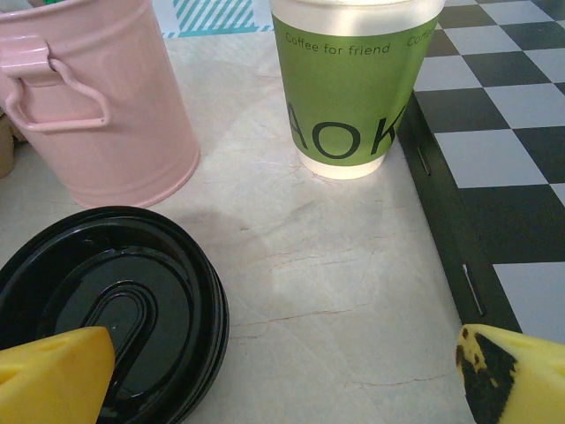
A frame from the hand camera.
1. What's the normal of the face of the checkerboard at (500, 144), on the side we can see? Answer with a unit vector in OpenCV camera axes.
(-0.06, -0.63, -0.77)
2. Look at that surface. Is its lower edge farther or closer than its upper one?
Closer
